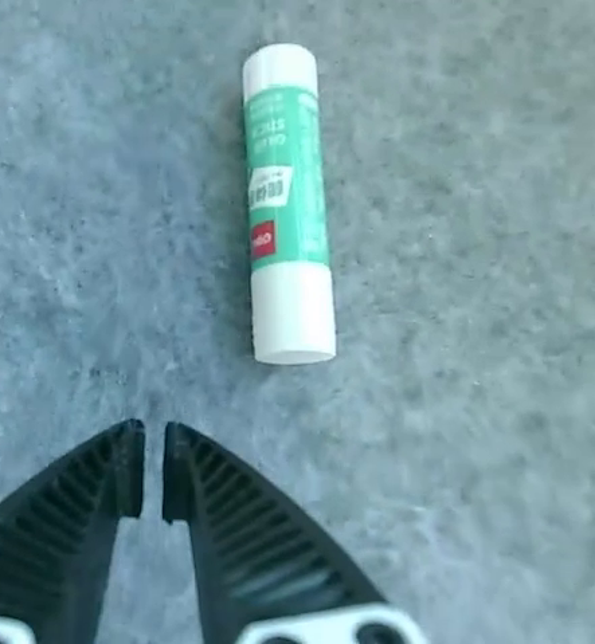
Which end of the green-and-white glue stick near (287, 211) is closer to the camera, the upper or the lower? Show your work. Ends: lower (296, 364); upper (277, 43)
Axis, upper to lower (right, down, forward): x=0.06, y=0.97, z=-0.24
Result: Lower
